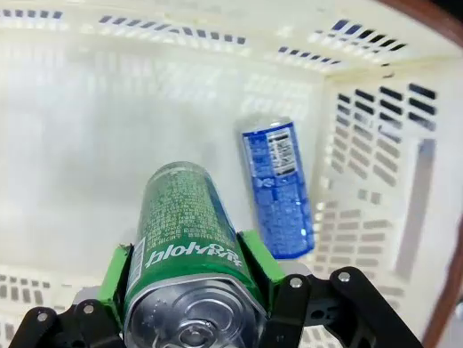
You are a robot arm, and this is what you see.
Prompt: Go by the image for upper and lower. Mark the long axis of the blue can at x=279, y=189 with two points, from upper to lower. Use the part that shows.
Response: x=263, y=120 and x=292, y=258

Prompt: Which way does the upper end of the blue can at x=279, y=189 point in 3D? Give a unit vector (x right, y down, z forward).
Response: [-0.23, -0.95, -0.19]

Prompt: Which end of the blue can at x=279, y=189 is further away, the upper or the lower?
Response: Lower

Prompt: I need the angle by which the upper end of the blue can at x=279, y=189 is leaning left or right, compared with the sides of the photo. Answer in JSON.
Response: {"direction": "left", "degrees": 12}

